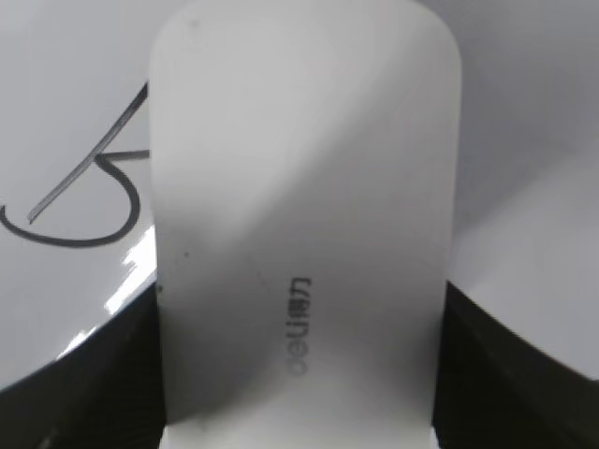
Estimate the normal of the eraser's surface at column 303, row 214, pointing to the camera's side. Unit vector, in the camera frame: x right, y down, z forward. (0.00, 0.22, -0.97)
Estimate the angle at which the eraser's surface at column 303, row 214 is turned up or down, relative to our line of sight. 12° down
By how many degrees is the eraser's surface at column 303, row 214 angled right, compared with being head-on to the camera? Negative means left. 1
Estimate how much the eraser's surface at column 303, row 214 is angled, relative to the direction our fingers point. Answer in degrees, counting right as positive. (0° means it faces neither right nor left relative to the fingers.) -1
